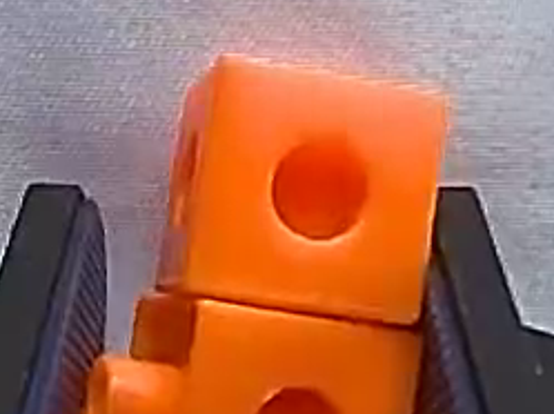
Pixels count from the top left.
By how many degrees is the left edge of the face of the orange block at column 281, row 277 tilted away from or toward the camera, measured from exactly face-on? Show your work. Normal (right, down, forward): (0.09, -0.18, -0.98)
Result: toward by 6 deg
